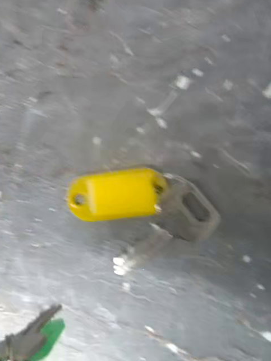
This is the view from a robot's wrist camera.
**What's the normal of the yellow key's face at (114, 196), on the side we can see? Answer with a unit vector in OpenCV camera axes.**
x=-0.11, y=-0.01, z=-0.99

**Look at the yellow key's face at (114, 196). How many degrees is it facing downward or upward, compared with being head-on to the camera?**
Down by 2°.

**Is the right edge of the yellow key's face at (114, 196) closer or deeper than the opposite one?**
Closer.

